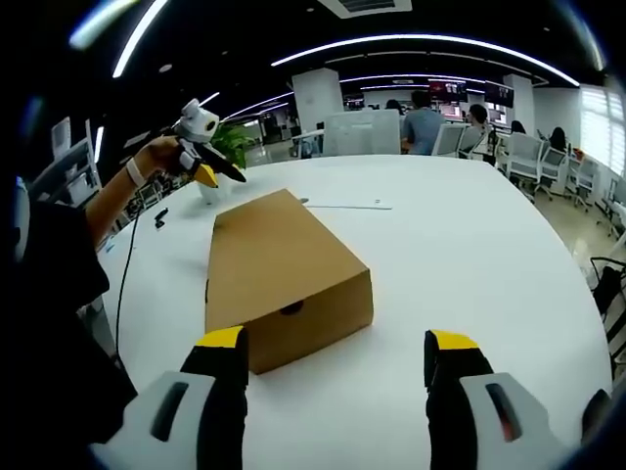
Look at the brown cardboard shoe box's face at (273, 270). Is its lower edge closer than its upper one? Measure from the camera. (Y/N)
Y
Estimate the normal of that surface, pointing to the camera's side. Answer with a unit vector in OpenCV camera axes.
x=-0.20, y=-0.83, z=-0.52
